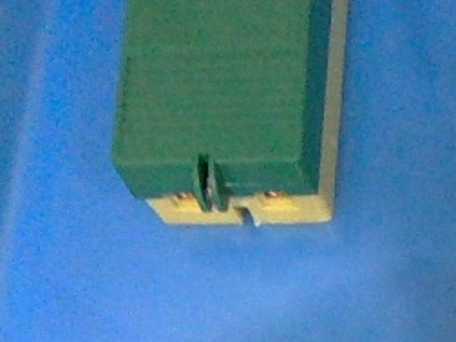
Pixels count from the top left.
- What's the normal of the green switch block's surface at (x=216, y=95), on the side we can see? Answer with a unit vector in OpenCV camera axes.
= x=-0.33, y=-0.49, z=-0.81
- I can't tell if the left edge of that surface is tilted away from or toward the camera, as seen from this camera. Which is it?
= Away
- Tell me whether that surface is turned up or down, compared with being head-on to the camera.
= Up
